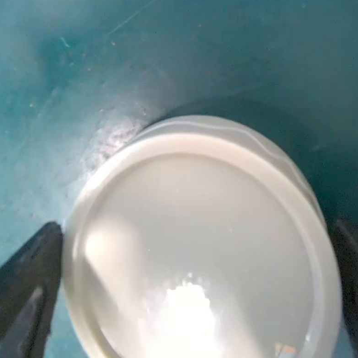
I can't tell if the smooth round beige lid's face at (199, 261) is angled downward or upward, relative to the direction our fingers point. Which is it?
up
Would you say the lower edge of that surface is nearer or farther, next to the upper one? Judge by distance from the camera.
farther
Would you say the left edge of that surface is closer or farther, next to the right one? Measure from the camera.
farther
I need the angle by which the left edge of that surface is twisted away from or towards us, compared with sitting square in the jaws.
away by 10 degrees
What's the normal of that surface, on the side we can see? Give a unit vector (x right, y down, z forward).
x=-0.22, y=0.36, z=-0.91
